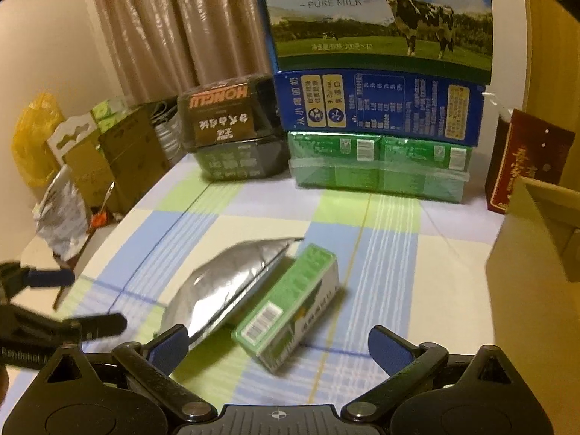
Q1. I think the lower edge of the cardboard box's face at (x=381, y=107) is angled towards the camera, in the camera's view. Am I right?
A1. no

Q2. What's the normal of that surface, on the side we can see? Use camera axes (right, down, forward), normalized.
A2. (-0.32, 0.62, -0.72)

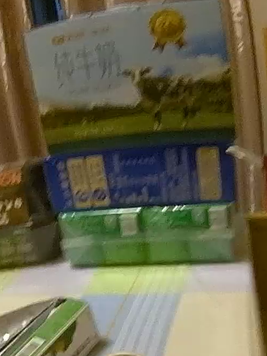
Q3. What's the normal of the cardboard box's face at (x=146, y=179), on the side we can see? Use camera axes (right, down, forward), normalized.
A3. (-0.21, 0.29, -0.93)

